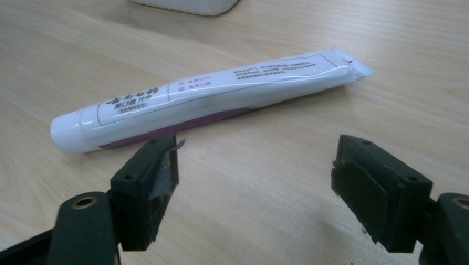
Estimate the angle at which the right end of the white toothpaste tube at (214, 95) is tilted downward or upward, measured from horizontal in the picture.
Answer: Up by 15 degrees.
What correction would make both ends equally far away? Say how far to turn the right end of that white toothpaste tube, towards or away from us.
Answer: 0 degrees.
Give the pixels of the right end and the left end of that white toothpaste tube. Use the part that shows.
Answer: (369, 55) and (52, 139)
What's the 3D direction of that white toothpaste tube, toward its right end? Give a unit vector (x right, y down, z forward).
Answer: (0.96, -0.26, 0.04)
